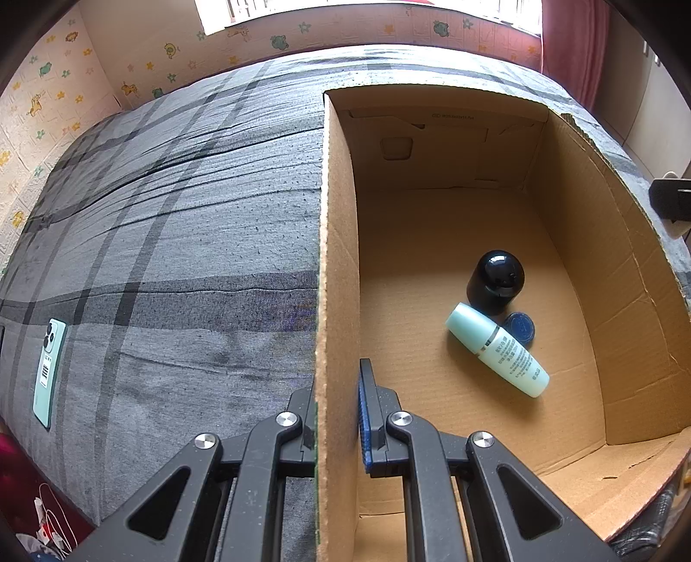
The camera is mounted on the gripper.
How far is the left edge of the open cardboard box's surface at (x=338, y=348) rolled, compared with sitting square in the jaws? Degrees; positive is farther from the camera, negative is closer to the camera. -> -70
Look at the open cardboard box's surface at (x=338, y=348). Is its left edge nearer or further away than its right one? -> Nearer
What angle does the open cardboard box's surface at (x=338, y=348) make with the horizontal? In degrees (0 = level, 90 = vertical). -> 76 degrees
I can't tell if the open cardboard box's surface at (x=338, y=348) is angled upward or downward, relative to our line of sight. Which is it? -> Up
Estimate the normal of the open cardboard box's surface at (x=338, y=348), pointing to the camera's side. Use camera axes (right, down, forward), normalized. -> (0.95, -0.17, -0.26)
